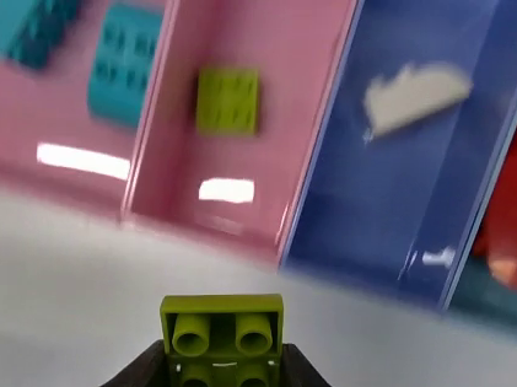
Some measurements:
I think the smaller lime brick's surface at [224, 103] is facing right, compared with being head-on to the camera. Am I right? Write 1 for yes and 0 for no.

0

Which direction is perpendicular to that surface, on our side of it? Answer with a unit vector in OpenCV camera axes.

x=-0.13, y=0.04, z=-0.99

